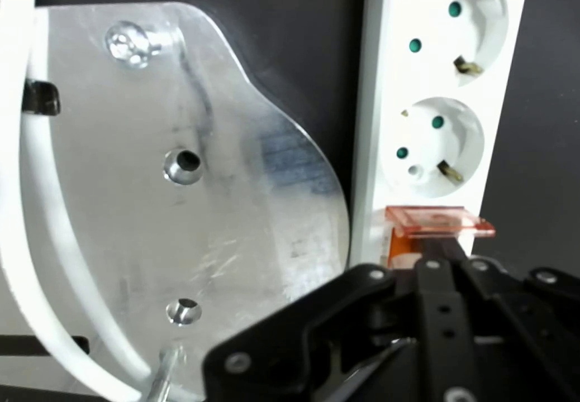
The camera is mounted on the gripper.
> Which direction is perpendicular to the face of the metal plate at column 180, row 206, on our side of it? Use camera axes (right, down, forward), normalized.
x=-0.01, y=0.42, z=-0.91
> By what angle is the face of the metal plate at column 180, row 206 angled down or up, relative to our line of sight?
26 deg down.
